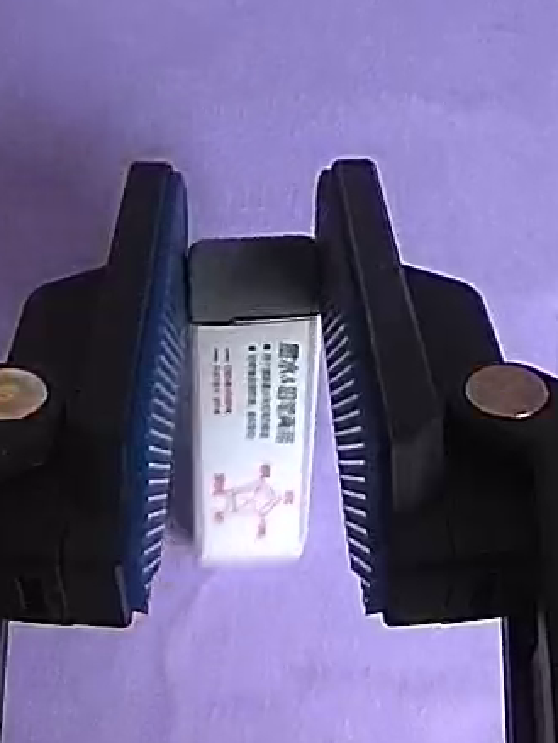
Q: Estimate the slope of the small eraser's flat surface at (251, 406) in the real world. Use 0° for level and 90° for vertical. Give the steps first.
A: Normal (right, down, forward): [0.17, 0.51, -0.84]
Up: [-0.10, -0.01, -0.99]
Result: 35 degrees
